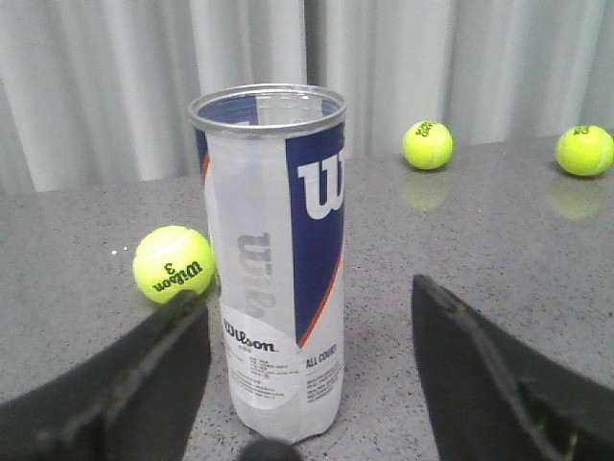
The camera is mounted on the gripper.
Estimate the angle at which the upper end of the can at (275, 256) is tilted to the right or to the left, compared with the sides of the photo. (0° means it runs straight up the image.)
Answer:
left by 3 degrees
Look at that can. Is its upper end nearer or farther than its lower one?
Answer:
nearer
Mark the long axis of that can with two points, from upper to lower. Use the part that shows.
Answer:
(266, 84) and (285, 442)
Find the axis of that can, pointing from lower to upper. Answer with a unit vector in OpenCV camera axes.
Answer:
[-0.01, -0.86, -0.51]
